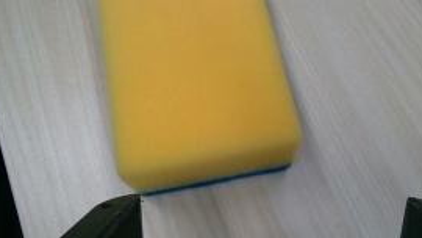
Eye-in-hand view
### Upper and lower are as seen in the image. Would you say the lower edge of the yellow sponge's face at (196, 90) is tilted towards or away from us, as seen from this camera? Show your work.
Normal (right, down, forward): [-0.06, -0.42, -0.90]
Result: Towards us

